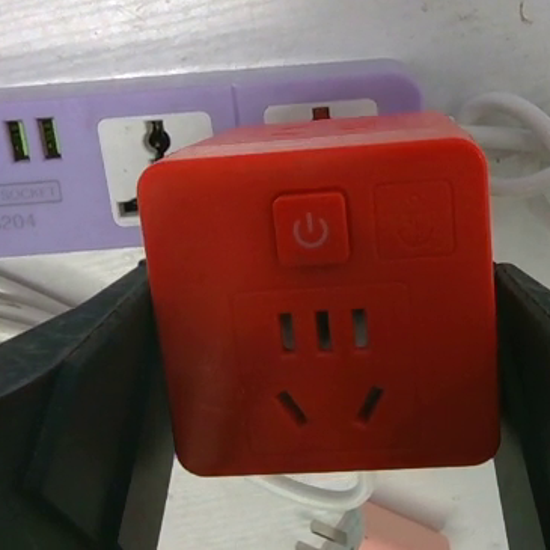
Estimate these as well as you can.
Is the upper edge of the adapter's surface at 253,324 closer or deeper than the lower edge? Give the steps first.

Normal (right, down, forward): [-0.15, 0.22, -0.96]
Result: closer

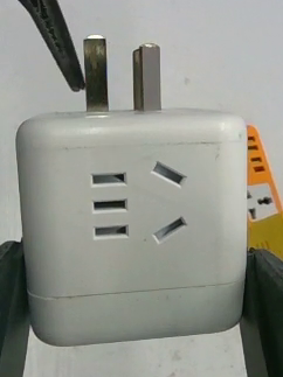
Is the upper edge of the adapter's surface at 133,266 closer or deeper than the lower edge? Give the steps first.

Normal (right, down, forward): [0.12, 0.15, -0.98]
Result: closer

